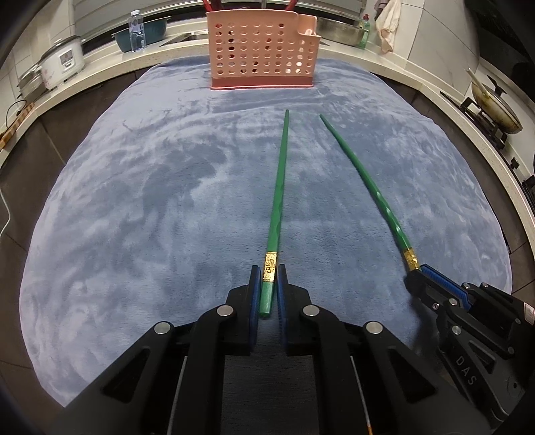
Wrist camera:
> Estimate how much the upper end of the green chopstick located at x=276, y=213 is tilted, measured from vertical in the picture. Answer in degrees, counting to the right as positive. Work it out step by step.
Ends: upper x=287, y=109; lower x=264, y=317
Result: 6
